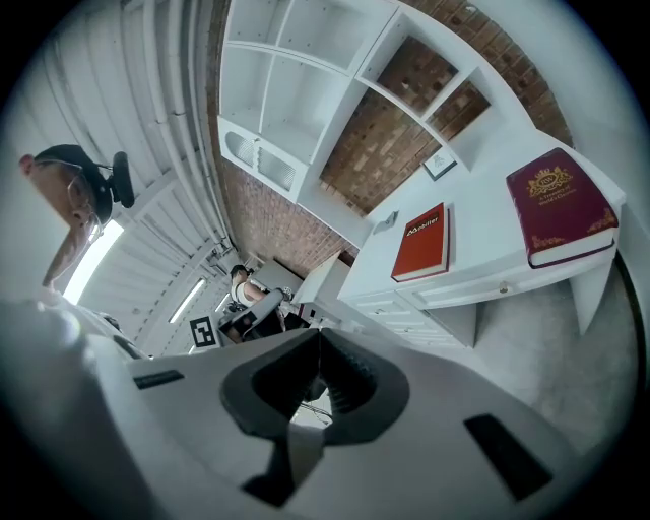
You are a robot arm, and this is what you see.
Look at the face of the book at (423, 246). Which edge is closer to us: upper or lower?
Lower.
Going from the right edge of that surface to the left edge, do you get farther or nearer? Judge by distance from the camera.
Farther.
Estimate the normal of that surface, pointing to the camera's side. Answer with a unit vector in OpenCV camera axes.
x=-0.81, y=-0.56, z=-0.17
